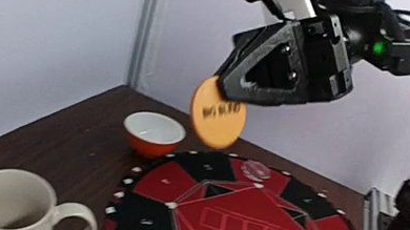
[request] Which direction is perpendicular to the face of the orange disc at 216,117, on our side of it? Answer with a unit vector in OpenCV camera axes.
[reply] (0.57, 0.10, -0.81)
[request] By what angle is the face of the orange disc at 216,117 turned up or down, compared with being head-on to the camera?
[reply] down by 8°
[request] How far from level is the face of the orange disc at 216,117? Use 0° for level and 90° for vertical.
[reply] 67°
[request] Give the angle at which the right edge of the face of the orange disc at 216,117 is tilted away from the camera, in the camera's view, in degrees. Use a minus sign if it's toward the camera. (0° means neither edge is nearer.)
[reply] 37
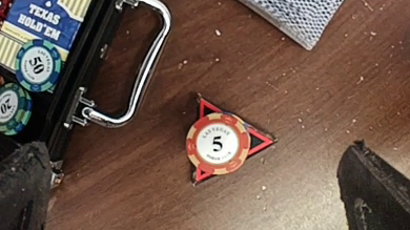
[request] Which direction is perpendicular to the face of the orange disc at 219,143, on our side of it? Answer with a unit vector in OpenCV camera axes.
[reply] (0.01, -0.04, -1.00)
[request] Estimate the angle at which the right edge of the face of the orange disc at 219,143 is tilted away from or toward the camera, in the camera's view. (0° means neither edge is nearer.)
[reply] away by 3°
